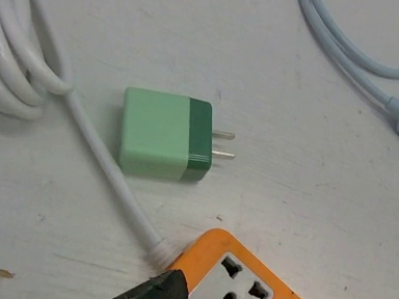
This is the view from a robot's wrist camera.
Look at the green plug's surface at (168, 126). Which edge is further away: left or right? The right edge.
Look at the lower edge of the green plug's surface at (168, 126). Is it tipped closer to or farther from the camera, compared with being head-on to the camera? Closer to the camera.
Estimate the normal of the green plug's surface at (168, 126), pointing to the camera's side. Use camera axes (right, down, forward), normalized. [0.24, -0.40, -0.89]
